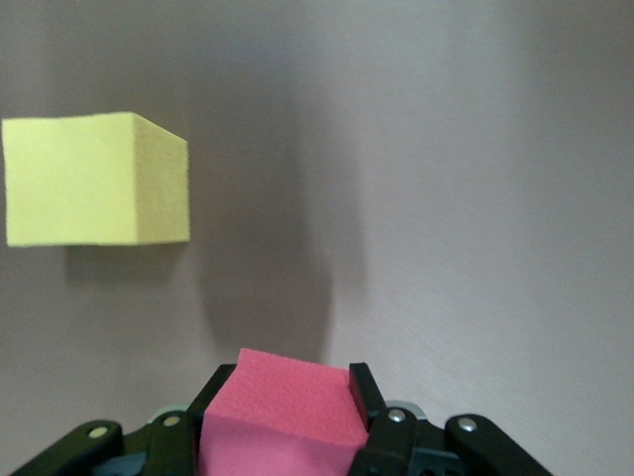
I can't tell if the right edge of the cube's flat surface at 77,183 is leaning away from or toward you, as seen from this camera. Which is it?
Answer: toward
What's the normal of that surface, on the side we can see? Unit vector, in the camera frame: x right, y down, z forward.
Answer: (-0.08, 0.00, -1.00)
